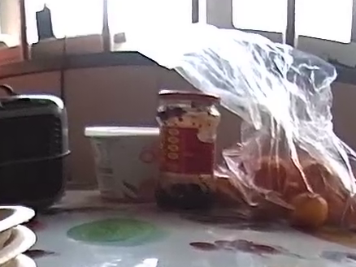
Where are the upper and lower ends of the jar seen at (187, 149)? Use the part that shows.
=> (190, 90) and (184, 209)
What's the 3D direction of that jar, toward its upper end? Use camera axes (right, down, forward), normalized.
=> (0.05, -1.00, -0.05)
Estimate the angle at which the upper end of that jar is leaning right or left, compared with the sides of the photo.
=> 3° right
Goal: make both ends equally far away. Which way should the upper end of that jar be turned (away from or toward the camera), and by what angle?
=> turn it 5° away from the camera
